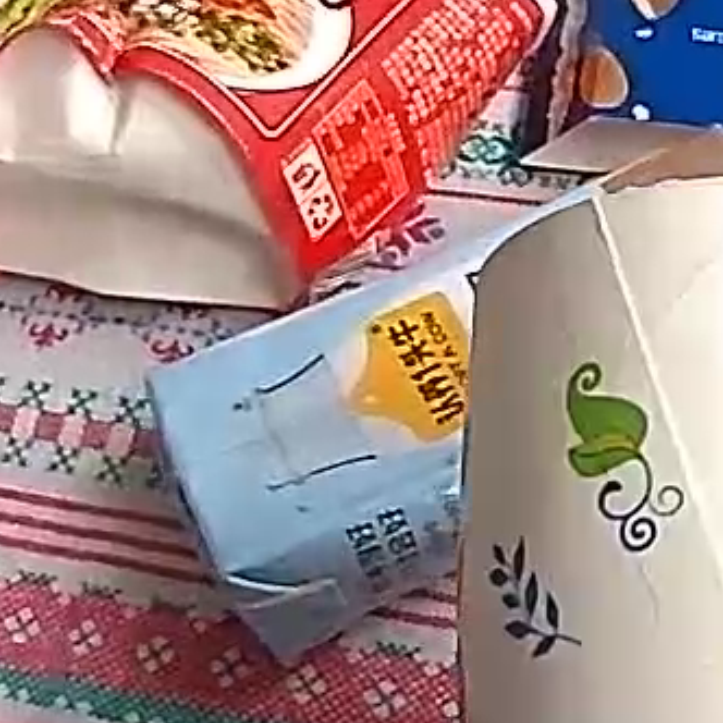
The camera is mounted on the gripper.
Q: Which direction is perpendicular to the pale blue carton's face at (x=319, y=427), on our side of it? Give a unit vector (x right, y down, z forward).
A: x=-0.17, y=-0.62, z=-0.77
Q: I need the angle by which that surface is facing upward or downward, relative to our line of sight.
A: 36 degrees upward
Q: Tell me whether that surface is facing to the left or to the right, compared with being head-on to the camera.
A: to the left
